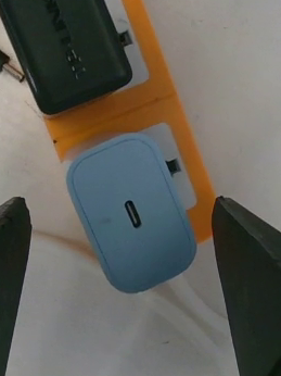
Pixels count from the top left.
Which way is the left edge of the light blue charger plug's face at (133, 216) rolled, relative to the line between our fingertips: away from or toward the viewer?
Toward
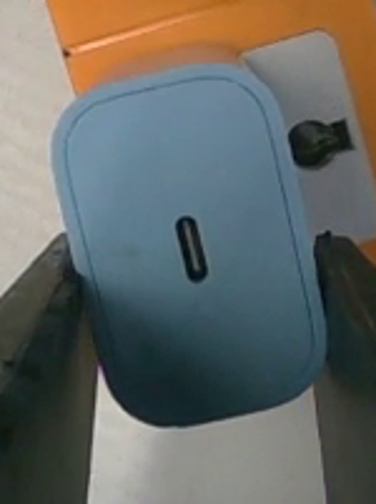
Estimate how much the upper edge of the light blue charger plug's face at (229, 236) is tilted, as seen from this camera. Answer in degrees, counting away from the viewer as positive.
-7
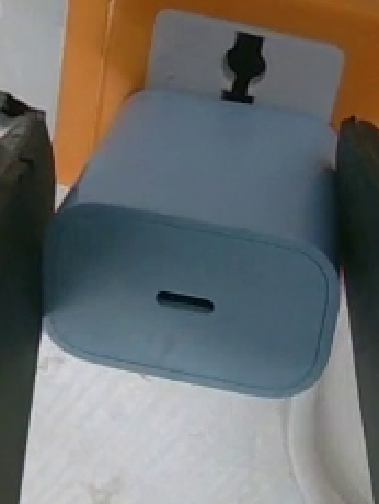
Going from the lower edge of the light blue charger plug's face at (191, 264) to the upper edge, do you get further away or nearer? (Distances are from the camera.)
Nearer
